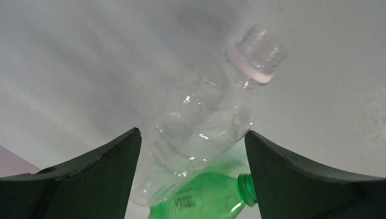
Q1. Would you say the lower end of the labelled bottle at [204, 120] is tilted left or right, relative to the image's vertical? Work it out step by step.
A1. Ends: lower [136, 205]; upper [271, 36]
Result: Left

